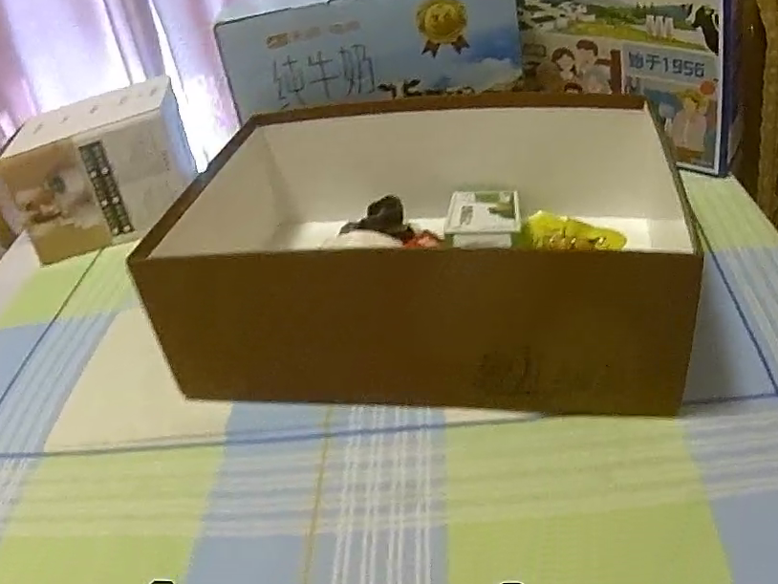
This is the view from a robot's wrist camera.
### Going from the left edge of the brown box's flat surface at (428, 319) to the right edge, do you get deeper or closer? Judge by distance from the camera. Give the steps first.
Normal (right, down, forward): (-0.20, 0.58, -0.79)
Result: closer

